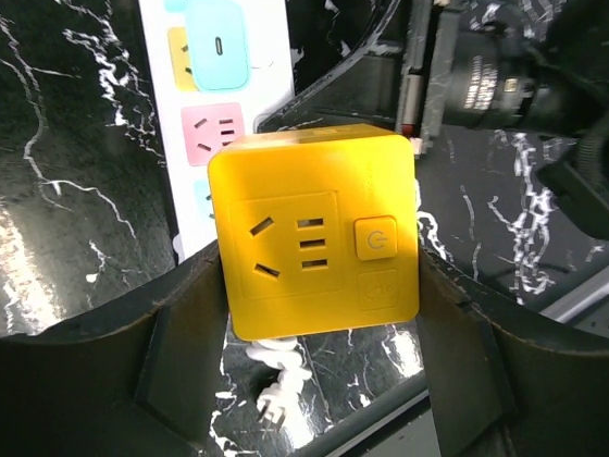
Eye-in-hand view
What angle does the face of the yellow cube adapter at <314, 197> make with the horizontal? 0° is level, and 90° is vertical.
22 deg

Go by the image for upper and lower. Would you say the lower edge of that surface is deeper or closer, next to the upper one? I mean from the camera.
deeper

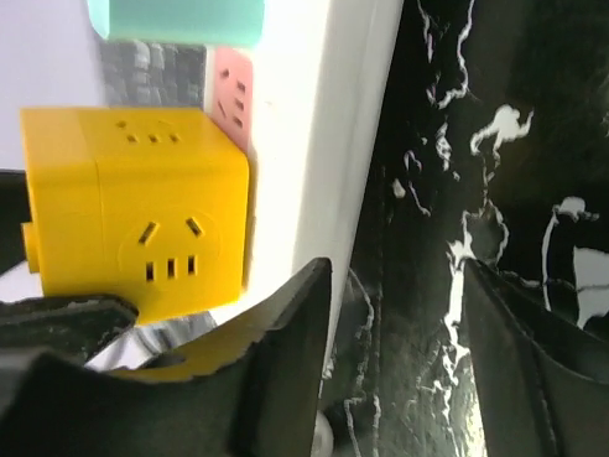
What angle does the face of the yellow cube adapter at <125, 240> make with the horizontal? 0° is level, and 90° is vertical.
85 deg

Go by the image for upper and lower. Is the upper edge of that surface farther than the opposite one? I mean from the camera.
no

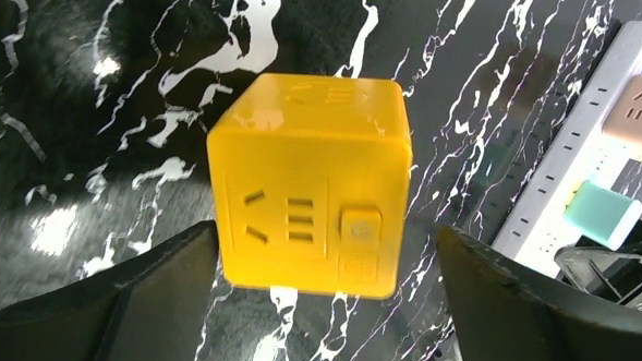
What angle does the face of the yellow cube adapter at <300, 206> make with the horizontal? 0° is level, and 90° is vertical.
42 deg

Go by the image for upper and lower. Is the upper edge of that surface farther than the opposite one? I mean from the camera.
no

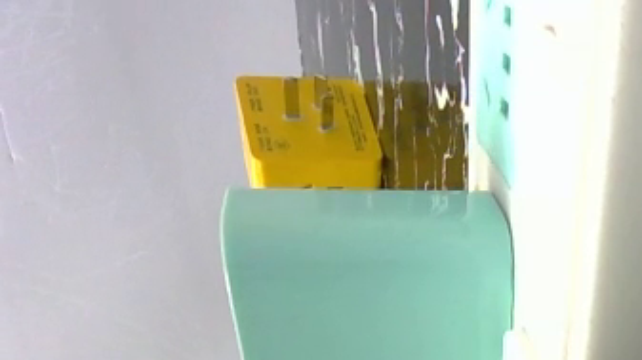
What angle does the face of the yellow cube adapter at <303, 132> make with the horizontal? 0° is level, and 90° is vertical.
86 deg

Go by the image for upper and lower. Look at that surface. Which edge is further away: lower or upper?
upper

